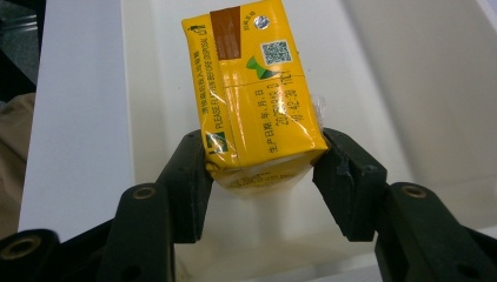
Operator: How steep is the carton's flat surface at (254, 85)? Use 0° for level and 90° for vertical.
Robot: 5°.
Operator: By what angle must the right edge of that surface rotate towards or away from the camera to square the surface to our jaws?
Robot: Turn it away from the camera by 7°.
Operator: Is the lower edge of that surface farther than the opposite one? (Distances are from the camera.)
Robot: No.
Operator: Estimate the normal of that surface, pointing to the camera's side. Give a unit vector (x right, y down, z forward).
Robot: x=-0.12, y=-0.24, z=-0.96
